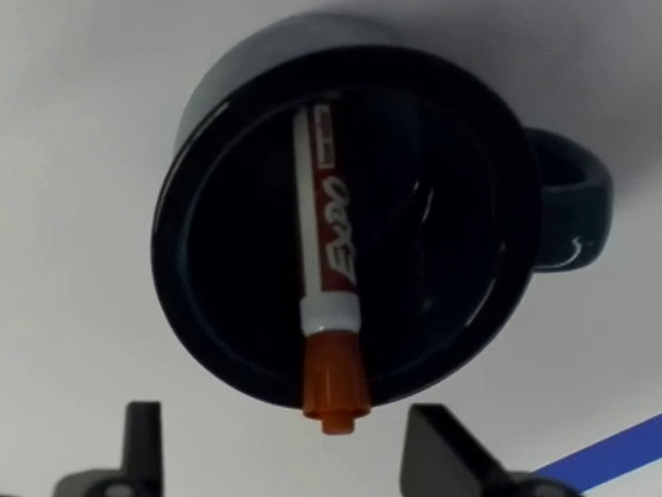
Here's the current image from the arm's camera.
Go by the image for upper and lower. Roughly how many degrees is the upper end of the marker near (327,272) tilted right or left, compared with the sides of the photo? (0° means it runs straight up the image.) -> Left by 4°
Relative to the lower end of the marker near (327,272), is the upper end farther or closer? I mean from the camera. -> Farther
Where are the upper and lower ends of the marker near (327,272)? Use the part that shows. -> (315,104) and (338,434)
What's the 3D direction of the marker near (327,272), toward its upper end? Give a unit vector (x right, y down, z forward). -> [-0.08, -0.93, 0.36]
